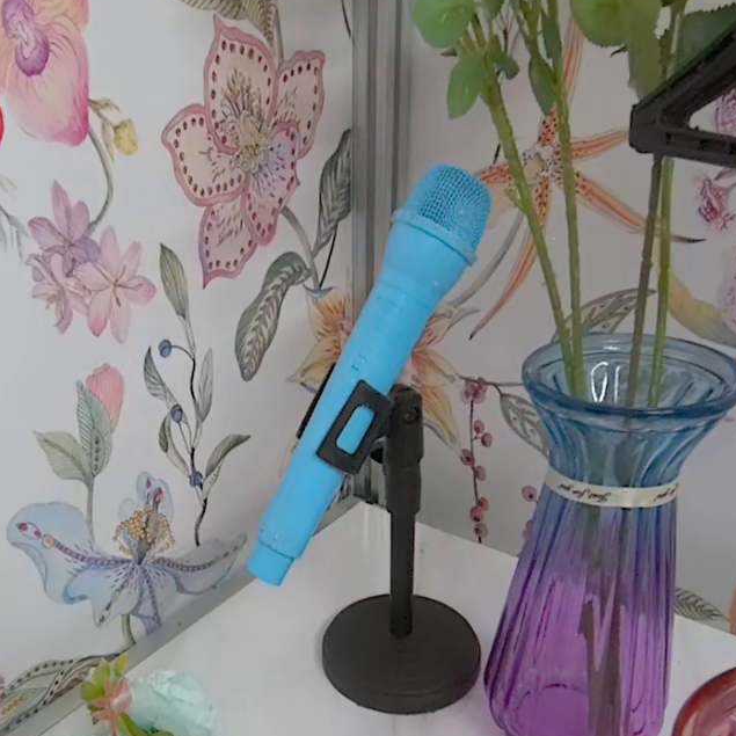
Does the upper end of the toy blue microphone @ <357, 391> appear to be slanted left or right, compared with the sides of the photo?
Right.
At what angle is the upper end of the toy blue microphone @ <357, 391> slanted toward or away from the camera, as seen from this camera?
Toward the camera by 1 deg.
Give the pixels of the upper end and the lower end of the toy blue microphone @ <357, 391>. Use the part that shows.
<467, 172> and <262, 581>
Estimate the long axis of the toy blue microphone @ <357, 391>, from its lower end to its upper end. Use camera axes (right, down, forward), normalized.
x=0.47, y=-0.88, z=0.00
